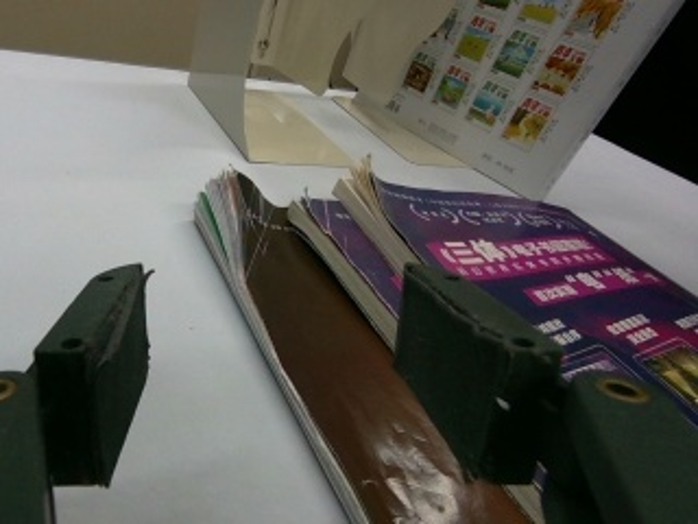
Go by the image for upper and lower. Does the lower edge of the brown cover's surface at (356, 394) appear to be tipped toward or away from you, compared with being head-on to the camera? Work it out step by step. Normal (right, down, forward): x=0.38, y=-0.77, z=-0.51
Result: Toward me
